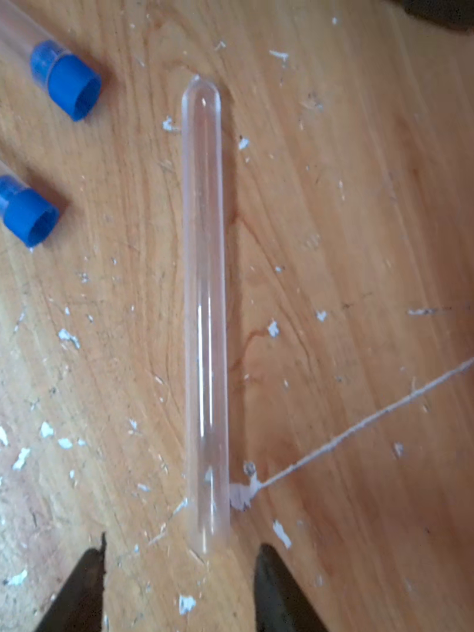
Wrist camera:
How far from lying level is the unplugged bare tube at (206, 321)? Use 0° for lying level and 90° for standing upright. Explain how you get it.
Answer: Ends: upper (203, 75); lower (208, 553)
Axis, lower to upper (right, down, forward): x=-0.01, y=-1.00, z=0.03
Up: x=0.15, y=-0.04, z=-0.99
Result: 0 degrees.
